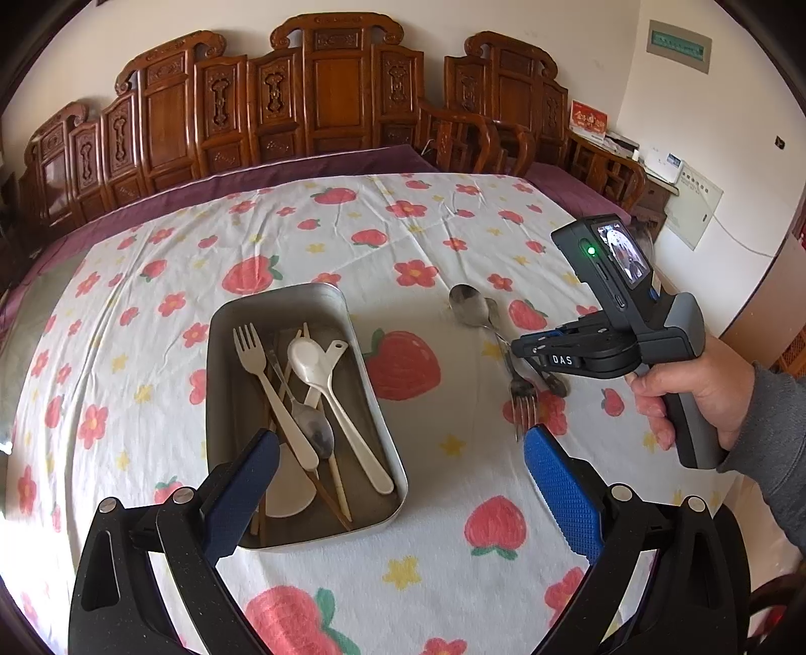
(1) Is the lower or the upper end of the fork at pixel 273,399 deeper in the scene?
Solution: upper
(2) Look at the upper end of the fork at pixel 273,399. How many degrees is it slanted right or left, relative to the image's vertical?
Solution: left by 29 degrees
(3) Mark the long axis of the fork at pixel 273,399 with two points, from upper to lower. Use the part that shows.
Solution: 237,326 and 315,469
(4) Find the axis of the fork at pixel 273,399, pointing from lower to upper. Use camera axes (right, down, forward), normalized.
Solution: (-0.62, -0.56, 0.55)
